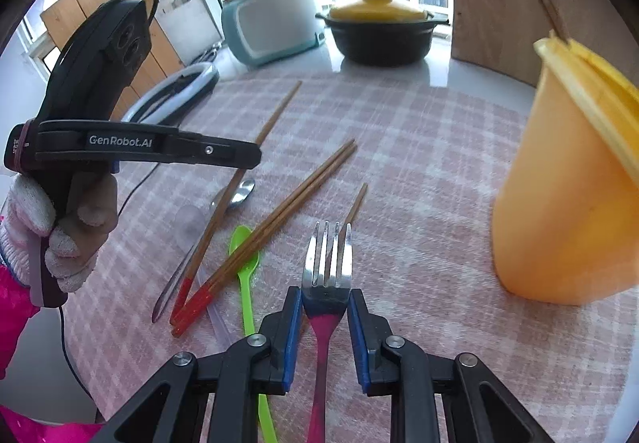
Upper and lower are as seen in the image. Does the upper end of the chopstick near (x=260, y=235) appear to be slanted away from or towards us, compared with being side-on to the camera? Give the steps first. Ends: upper (x=355, y=142); lower (x=171, y=333)
Axis, lower to upper (right, down, forward): x=0.64, y=-0.69, z=0.33
Result: away
